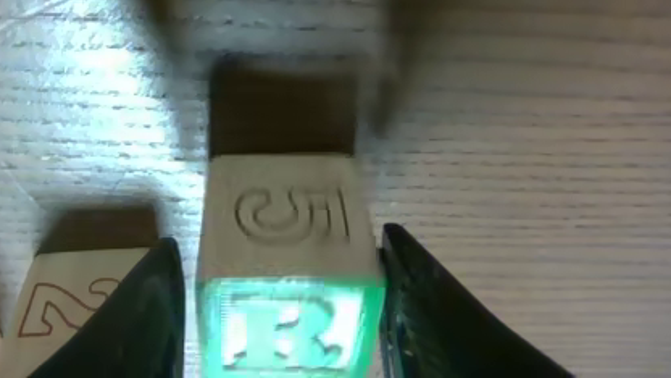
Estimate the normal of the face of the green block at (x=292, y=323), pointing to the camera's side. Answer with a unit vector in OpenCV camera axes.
x=0.15, y=0.58, z=-0.80

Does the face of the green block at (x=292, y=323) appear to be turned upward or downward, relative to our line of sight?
down

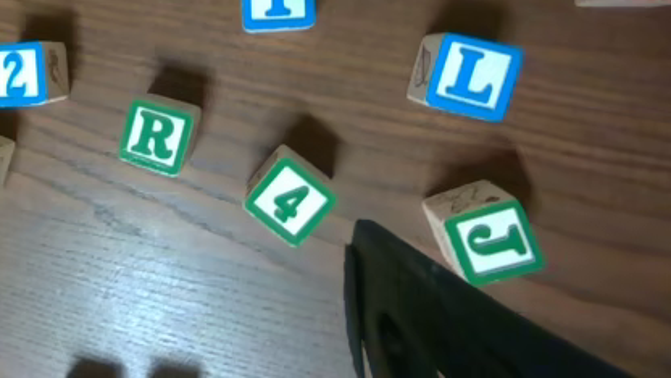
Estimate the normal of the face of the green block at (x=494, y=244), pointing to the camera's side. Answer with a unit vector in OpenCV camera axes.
x=0.10, y=0.25, z=-0.96

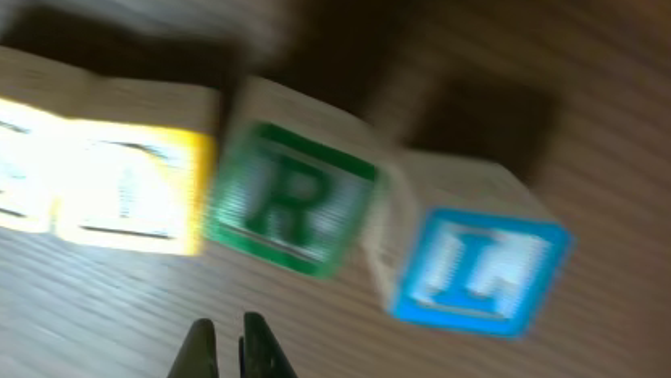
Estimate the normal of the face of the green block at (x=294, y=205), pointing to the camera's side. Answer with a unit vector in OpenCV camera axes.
x=0.16, y=0.40, z=-0.90

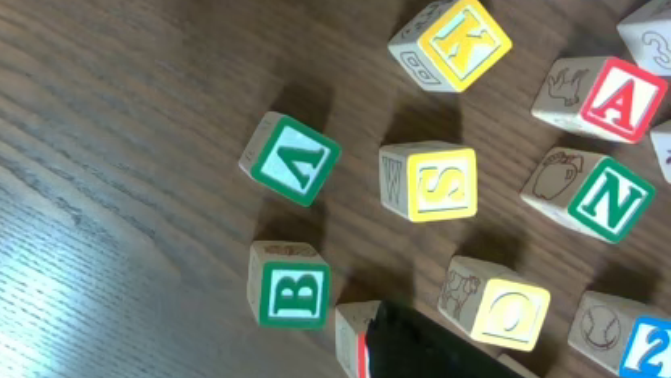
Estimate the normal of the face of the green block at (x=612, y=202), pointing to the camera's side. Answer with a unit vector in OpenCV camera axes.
x=0.31, y=0.20, z=-0.93

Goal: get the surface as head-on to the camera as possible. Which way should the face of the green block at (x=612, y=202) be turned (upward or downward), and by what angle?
turn it 16 degrees up

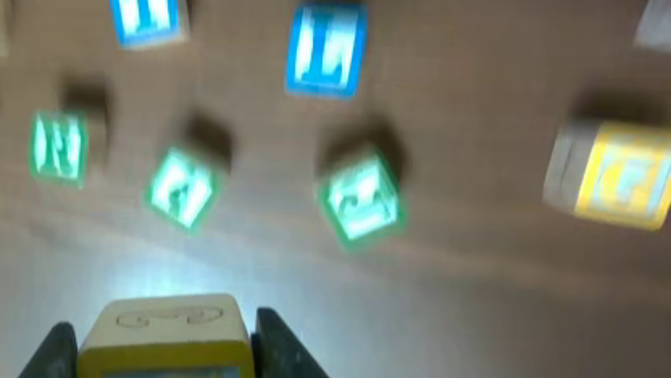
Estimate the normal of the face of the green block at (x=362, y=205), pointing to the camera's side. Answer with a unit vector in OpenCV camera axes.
x=0.07, y=0.21, z=-0.98

